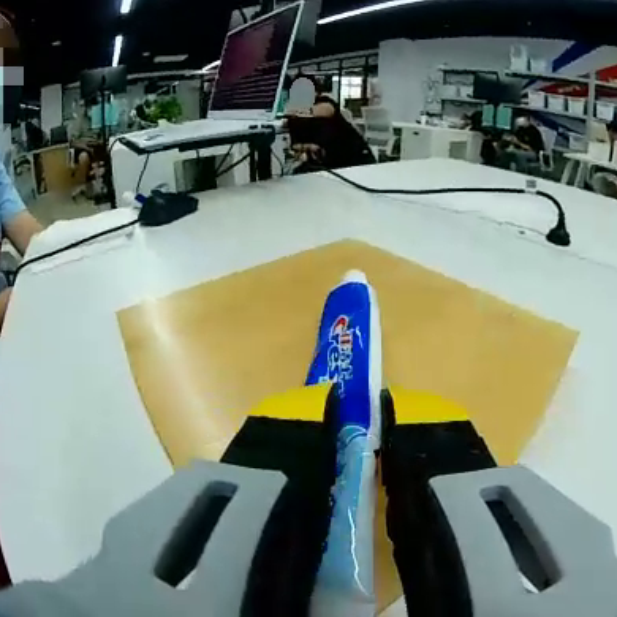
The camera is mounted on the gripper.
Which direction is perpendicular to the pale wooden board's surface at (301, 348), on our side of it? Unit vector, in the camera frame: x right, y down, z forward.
(-0.03, -0.82, -0.56)
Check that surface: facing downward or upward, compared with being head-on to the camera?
Upward
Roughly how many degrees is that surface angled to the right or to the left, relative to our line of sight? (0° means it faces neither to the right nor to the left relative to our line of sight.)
4° to the left
